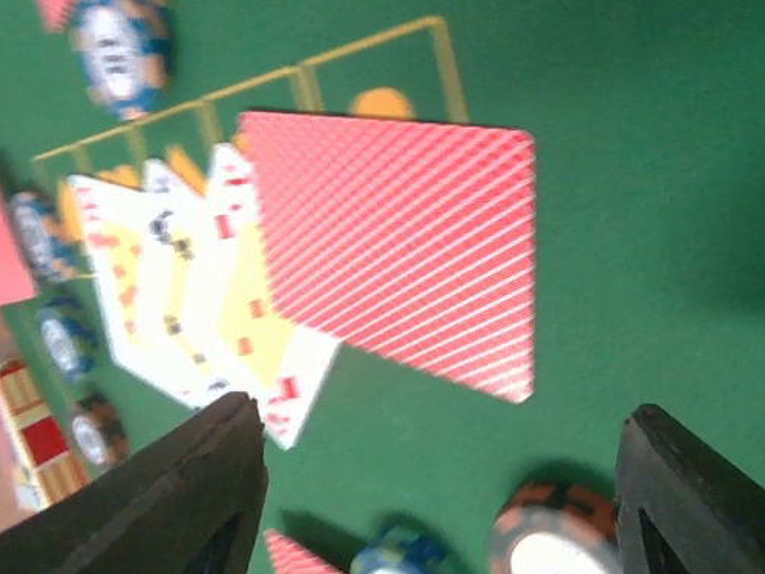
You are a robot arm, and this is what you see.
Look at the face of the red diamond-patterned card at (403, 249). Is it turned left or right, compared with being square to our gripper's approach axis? left
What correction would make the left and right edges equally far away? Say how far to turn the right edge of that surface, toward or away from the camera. turn it 40 degrees away from the camera
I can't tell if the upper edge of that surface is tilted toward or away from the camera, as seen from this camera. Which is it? toward the camera
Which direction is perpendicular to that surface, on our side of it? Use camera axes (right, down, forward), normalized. x=-0.64, y=0.37, z=-0.68
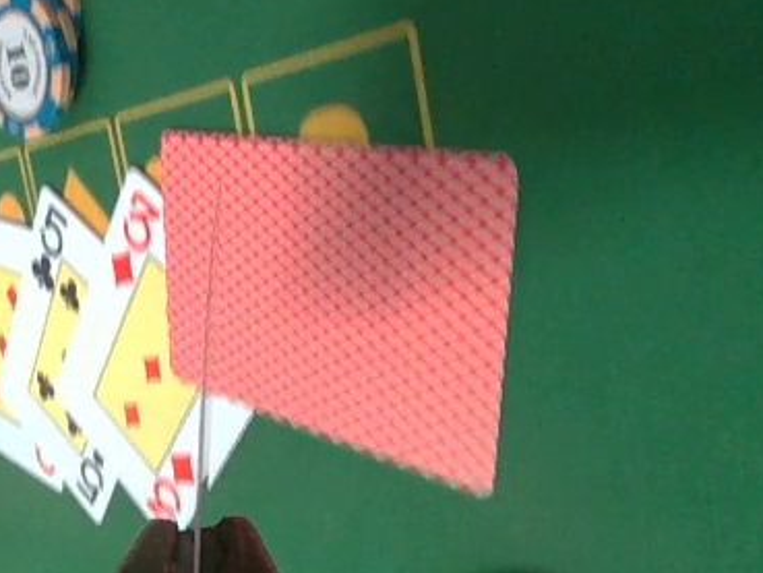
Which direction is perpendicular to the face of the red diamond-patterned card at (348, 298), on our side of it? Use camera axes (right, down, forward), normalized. x=-0.55, y=0.22, z=-0.80
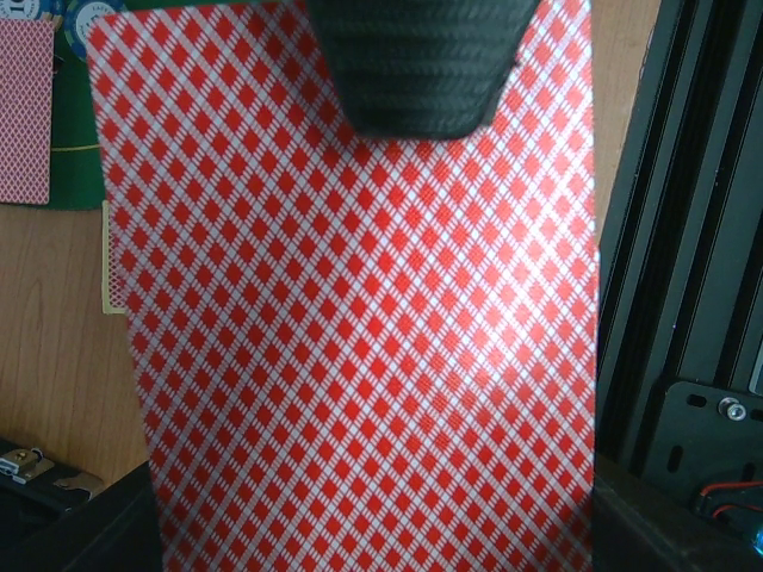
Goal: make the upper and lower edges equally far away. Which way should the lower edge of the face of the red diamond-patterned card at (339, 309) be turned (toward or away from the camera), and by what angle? turn it 10 degrees toward the camera
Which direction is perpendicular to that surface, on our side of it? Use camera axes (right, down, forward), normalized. x=0.03, y=0.13, z=-0.99
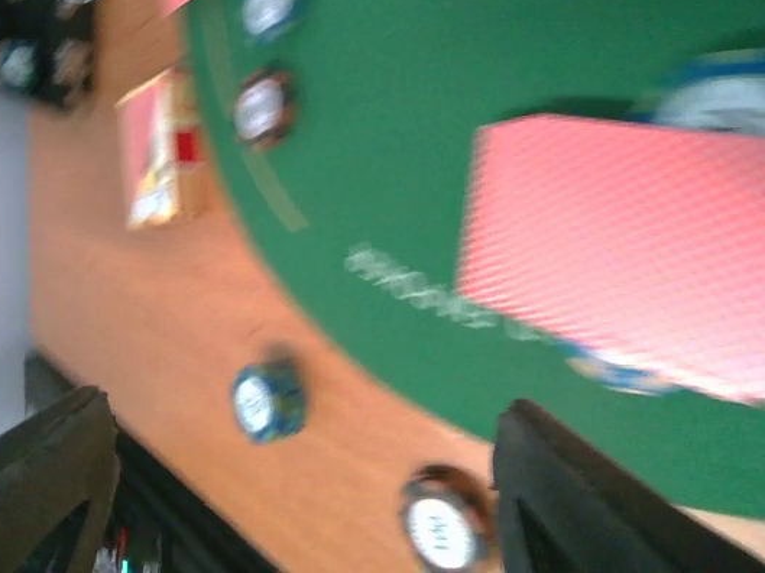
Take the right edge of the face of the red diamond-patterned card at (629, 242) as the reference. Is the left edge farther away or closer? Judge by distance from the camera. farther away
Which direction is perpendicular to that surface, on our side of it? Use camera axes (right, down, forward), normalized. x=-0.69, y=0.15, z=-0.71
